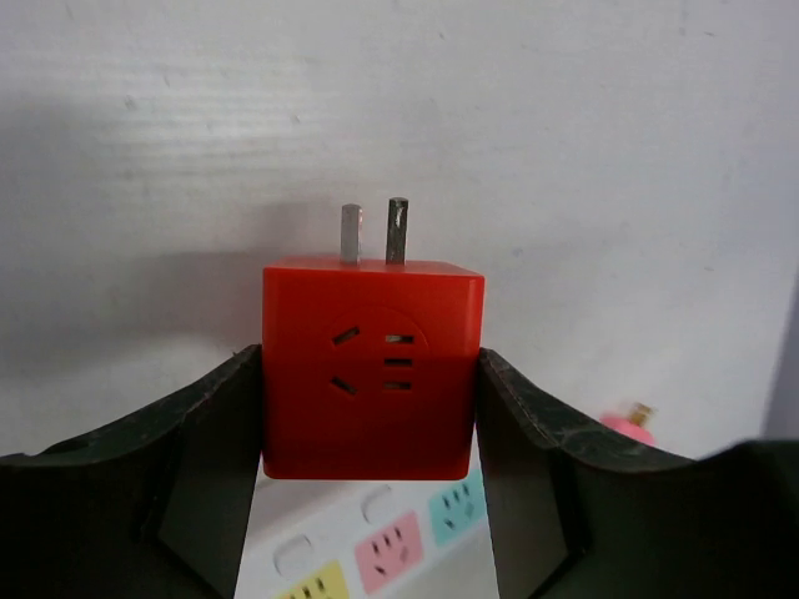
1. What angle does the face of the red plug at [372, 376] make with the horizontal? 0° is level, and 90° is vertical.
26 deg
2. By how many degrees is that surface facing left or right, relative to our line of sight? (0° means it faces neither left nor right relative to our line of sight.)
Right by 5 deg
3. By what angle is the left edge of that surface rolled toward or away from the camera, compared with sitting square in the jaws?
Toward by 7 deg
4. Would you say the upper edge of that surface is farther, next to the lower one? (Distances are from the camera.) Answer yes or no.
No
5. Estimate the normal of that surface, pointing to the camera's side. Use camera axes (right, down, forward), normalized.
(0.13, 0.15, -0.98)
